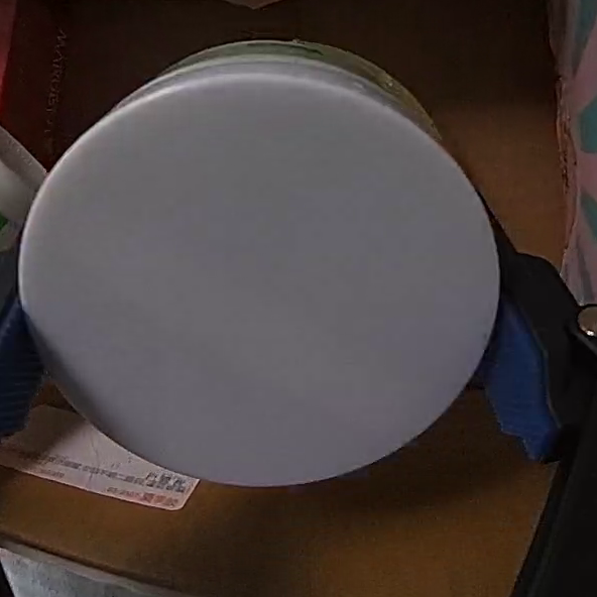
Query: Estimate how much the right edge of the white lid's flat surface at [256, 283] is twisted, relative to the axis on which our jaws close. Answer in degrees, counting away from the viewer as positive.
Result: -4
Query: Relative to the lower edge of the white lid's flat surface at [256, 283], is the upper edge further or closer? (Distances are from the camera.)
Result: closer
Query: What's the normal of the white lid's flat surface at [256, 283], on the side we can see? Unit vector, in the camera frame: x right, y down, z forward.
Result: x=0.00, y=0.47, z=-0.88
